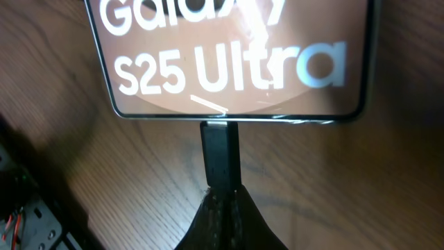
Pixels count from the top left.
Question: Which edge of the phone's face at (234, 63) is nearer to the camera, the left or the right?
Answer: the right edge

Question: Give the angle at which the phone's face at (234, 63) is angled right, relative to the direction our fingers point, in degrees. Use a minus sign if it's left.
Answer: -15

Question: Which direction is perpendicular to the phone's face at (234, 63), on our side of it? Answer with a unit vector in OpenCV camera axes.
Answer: x=-0.26, y=0.38, z=-0.89

